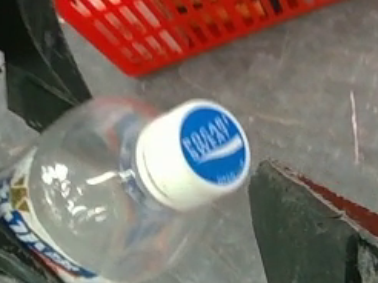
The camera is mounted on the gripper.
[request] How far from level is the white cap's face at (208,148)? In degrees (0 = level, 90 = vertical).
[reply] 55°
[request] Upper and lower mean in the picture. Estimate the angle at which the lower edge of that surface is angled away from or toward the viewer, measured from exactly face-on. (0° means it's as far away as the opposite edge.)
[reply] 22° toward
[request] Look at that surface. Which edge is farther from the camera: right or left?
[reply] right
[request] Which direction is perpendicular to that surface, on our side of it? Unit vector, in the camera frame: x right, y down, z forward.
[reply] (0.54, -0.32, -0.78)
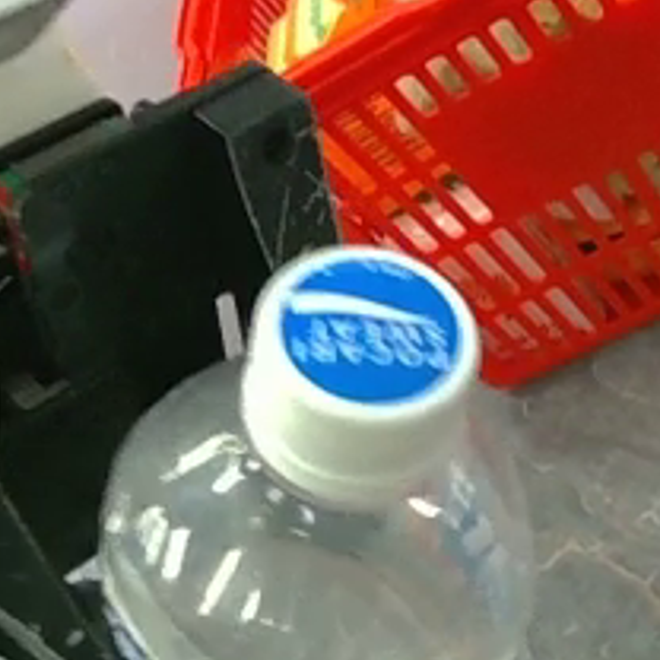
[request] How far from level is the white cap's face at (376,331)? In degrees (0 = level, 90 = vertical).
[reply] 42°
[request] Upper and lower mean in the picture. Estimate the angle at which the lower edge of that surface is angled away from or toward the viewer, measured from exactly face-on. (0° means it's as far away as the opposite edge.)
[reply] 34° toward
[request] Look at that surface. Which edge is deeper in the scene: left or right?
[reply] right
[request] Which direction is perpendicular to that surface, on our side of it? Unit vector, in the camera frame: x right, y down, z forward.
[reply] (0.10, -0.56, -0.82)
